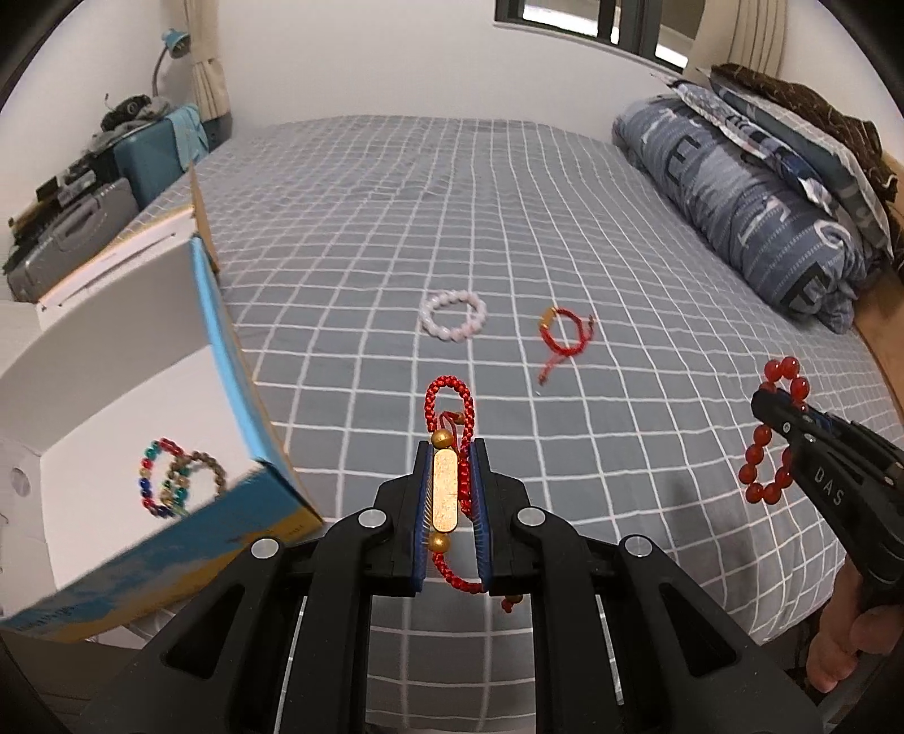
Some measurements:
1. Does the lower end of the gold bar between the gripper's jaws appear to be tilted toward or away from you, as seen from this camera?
Toward me.
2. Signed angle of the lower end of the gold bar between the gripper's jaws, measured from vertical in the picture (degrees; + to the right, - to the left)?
-1
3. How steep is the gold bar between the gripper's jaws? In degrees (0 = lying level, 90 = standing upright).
5°.
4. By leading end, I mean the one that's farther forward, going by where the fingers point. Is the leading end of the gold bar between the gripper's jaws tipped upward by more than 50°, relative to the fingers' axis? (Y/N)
N
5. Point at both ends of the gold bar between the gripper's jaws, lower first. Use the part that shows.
(443,532) and (445,448)
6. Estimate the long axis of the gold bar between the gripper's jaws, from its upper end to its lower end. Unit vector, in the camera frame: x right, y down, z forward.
x=-0.01, y=0.80, z=-0.60
